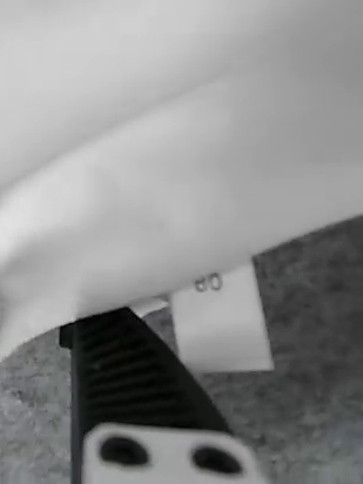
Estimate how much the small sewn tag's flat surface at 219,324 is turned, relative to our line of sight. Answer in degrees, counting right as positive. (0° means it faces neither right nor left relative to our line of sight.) 13
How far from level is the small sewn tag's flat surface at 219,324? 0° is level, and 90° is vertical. 38°
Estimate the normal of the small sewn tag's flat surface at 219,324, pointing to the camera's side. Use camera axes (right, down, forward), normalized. [0.17, -0.03, -0.99]
